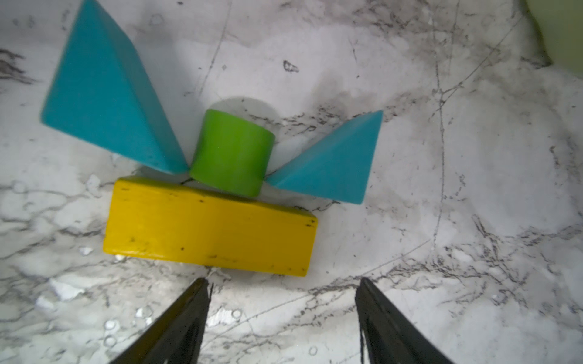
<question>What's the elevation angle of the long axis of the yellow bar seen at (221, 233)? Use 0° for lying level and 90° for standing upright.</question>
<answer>1 deg</answer>
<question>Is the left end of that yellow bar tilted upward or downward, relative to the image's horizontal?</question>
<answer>up</answer>
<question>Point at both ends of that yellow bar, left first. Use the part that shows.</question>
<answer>(103, 215) and (315, 247)</answer>
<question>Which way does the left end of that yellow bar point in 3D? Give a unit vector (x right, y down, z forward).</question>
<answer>x=-0.94, y=-0.20, z=-0.27</answer>
